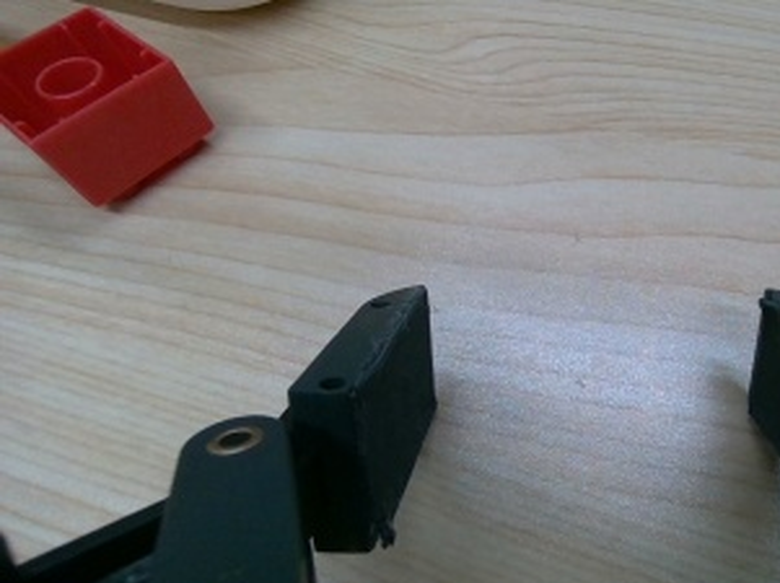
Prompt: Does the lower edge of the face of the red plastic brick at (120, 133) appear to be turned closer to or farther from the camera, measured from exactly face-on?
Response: farther

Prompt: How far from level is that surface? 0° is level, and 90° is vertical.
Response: 88 degrees

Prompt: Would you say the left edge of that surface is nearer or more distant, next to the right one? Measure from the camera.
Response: nearer

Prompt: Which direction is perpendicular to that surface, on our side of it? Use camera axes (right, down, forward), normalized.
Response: [0.67, 0.56, -0.48]

